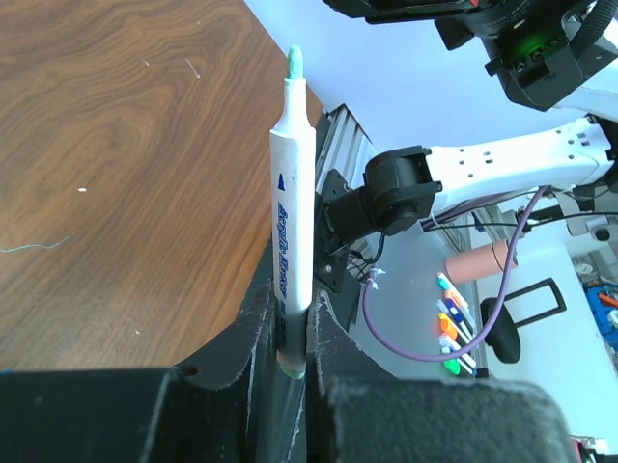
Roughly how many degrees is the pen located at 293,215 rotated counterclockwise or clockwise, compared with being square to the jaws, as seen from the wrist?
1° clockwise
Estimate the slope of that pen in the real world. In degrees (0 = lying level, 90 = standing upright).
36°
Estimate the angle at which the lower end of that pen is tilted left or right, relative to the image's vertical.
0°
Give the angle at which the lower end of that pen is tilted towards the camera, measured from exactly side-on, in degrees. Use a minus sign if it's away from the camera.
-29
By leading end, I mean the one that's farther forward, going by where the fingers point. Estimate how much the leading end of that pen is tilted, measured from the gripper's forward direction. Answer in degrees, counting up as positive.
68
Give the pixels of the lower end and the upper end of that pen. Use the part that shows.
294,378 and 293,46
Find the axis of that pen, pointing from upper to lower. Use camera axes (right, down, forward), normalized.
x=-0.02, y=0.90, z=0.44
